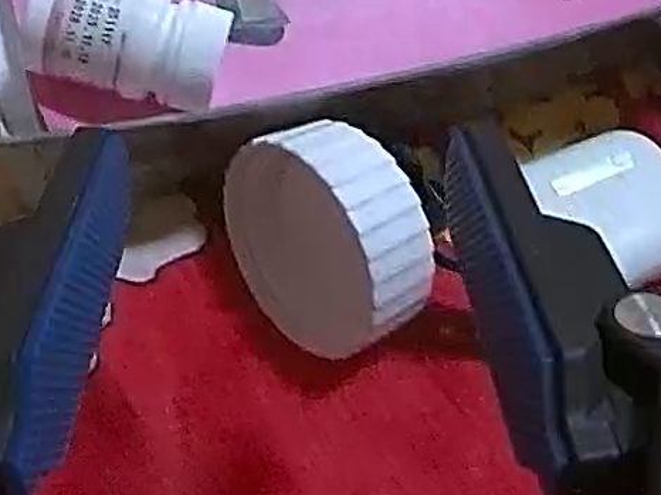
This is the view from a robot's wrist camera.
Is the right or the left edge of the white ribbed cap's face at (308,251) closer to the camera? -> Right
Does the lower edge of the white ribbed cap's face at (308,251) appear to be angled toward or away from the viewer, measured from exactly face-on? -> Away
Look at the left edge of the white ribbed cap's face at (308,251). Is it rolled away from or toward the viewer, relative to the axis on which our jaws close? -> Away
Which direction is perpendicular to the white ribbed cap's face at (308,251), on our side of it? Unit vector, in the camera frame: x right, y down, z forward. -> x=-0.72, y=0.34, z=-0.61
